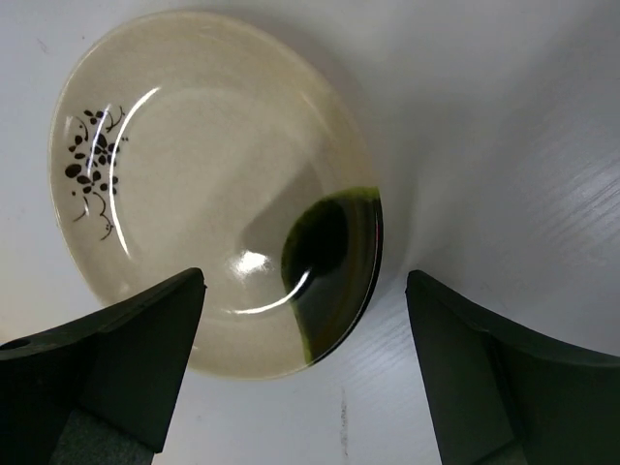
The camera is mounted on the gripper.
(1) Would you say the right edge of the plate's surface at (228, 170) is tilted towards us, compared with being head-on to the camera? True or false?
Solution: true
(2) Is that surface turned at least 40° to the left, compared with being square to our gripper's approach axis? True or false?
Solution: false
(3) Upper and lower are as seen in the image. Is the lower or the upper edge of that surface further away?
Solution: lower
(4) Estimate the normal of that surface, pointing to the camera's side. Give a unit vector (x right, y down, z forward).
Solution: (-0.32, 0.31, -0.89)
